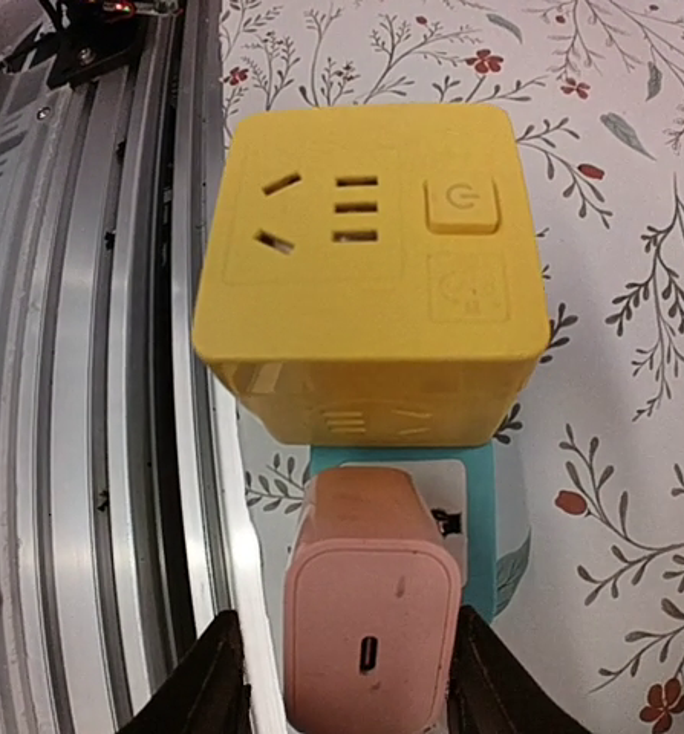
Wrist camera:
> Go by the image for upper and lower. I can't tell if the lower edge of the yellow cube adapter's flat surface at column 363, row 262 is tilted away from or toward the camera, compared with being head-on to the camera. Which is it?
Toward the camera.
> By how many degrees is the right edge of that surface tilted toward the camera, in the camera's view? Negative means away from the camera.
5
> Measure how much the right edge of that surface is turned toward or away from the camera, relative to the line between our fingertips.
6 degrees toward the camera.
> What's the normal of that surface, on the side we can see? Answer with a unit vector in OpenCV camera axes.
(-0.11, -0.36, -0.93)
